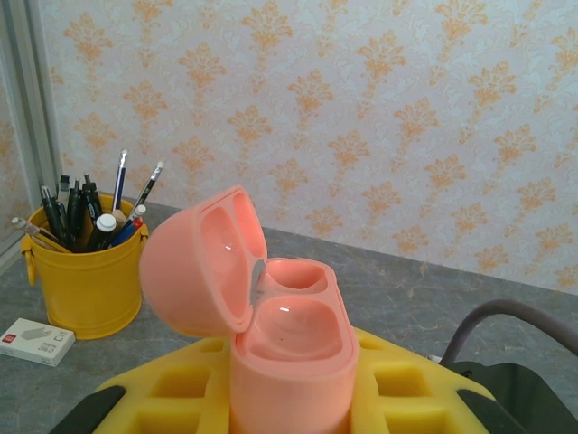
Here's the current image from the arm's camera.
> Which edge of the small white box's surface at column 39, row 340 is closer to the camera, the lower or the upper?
lower
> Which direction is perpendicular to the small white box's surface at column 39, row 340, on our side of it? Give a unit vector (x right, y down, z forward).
[0.25, -0.73, -0.64]
